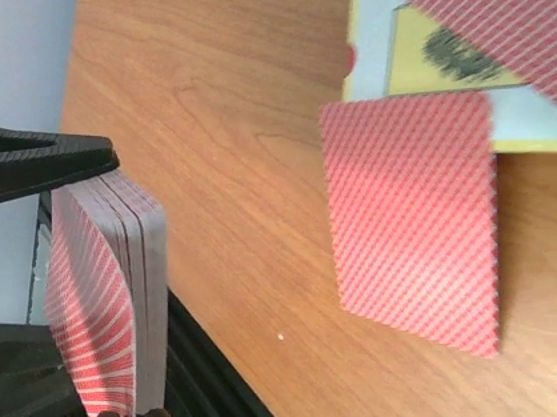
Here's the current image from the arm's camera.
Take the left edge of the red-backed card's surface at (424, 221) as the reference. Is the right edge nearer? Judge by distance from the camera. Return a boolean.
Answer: True
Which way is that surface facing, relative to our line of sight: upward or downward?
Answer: Downward.
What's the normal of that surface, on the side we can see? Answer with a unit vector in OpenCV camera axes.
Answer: [-0.72, 0.29, -0.63]
